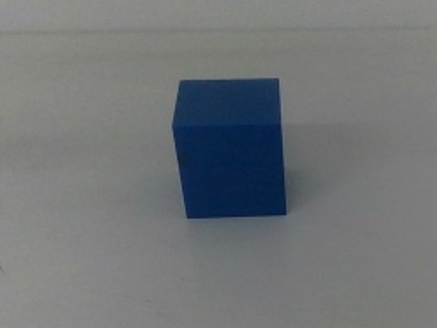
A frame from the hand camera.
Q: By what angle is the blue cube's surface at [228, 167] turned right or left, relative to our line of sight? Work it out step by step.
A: Normal (right, down, forward): x=-0.04, y=0.49, z=-0.87
Result: Left by 2 degrees
